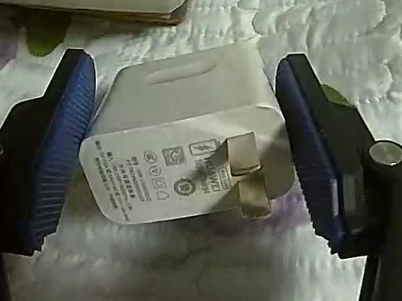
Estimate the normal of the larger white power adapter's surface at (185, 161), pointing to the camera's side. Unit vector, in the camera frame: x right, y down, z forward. (-0.05, 0.38, -0.92)
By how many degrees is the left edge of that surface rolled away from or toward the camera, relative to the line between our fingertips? away from the camera by 5 deg
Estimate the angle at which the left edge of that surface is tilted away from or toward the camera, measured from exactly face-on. away from the camera by 5 deg
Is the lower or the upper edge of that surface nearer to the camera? the upper edge
